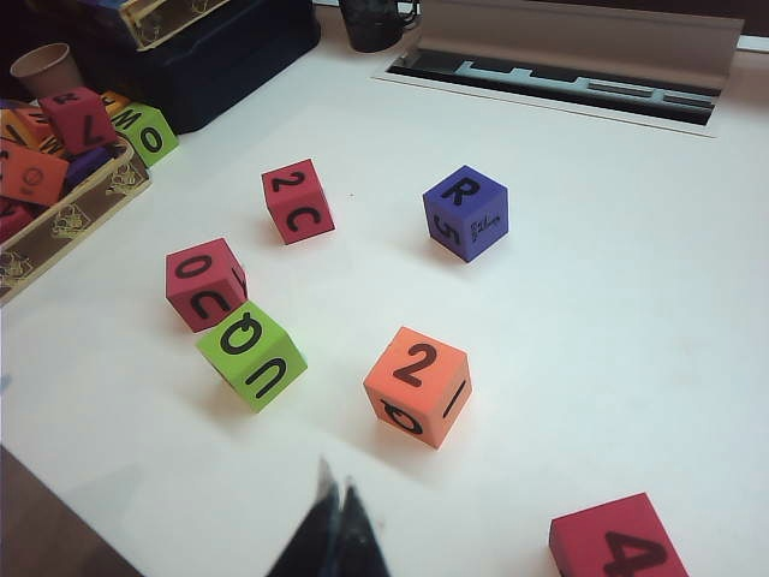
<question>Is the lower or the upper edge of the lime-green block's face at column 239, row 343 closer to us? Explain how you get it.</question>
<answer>Normal (right, down, forward): x=-0.19, y=-0.62, z=-0.76
Result: lower</answer>
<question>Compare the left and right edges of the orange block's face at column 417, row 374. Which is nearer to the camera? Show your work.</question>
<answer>Normal (right, down, forward): x=-0.19, y=-0.62, z=-0.76
Result: right</answer>
